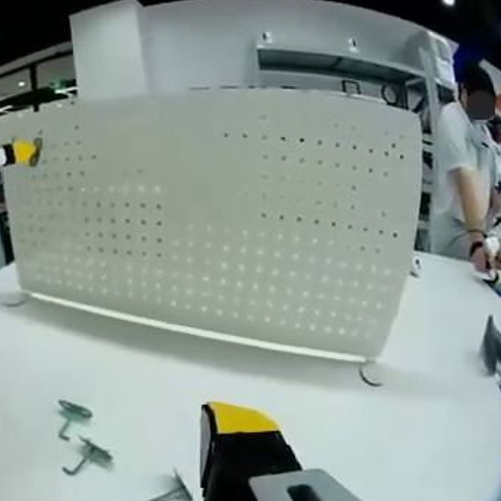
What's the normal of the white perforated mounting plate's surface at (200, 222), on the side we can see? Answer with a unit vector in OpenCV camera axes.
(-0.06, 0.31, -0.95)
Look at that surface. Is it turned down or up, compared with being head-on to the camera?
Down
